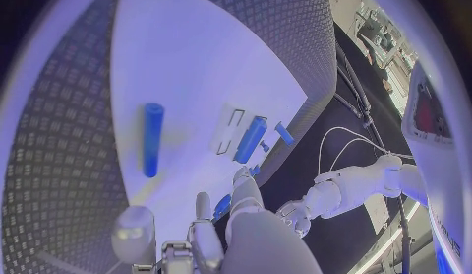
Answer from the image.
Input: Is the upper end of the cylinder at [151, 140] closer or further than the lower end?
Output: Closer
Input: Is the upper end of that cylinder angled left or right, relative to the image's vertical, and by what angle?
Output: 3 degrees right
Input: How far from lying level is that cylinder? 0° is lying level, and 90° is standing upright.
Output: 0 degrees
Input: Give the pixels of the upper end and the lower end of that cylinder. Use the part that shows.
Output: [154, 103] and [150, 177]
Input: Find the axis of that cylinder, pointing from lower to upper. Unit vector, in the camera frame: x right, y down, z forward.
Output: x=0.46, y=-0.79, z=-0.40
